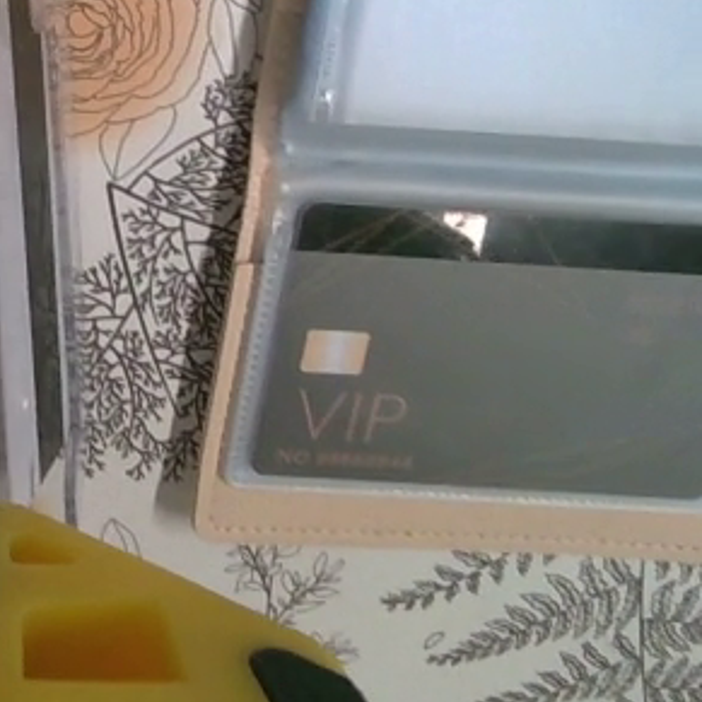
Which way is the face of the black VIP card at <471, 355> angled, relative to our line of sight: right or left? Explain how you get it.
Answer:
Normal (right, down, forward): (0.33, 0.50, -0.80)
Result: right
